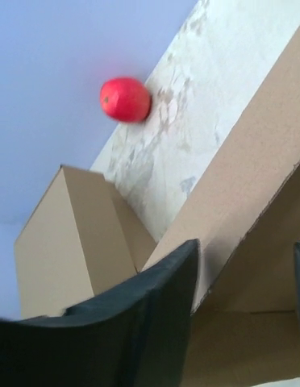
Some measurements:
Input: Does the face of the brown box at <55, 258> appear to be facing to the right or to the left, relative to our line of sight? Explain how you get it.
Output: Normal (right, down, forward): (-0.82, -0.16, -0.55)
Result: To the left
